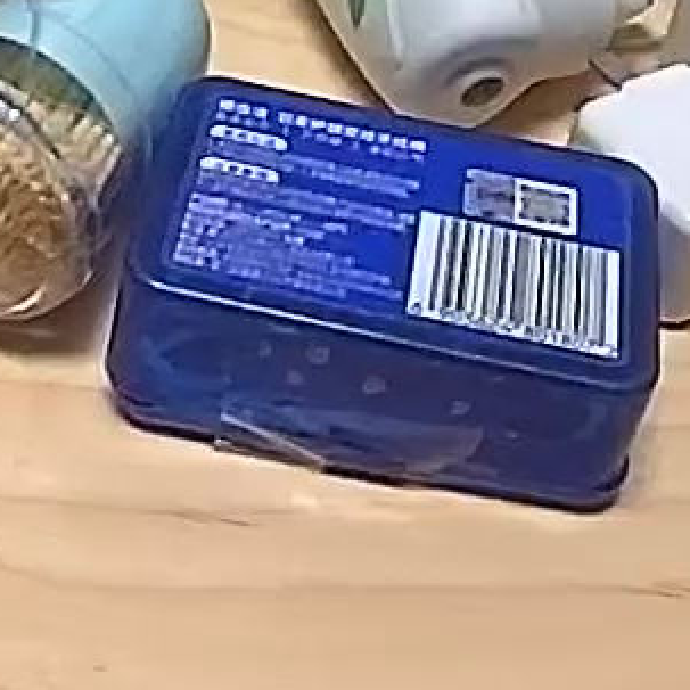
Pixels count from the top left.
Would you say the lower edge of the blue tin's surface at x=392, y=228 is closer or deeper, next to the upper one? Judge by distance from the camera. closer
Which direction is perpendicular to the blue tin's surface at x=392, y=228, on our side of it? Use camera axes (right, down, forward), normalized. (0.17, -0.66, -0.73)
